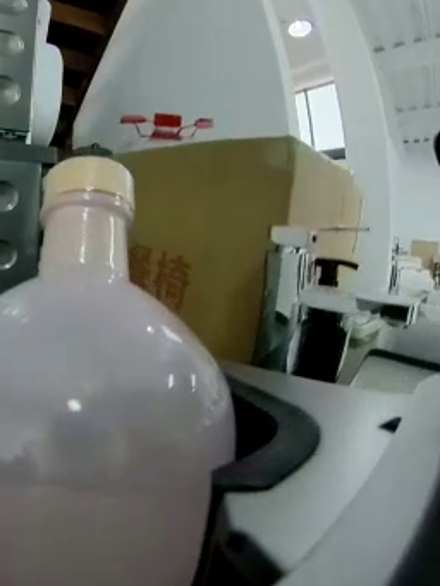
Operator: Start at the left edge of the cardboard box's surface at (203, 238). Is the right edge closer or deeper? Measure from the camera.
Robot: closer
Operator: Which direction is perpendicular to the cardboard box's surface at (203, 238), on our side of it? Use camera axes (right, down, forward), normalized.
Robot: x=-0.52, y=0.13, z=-0.85
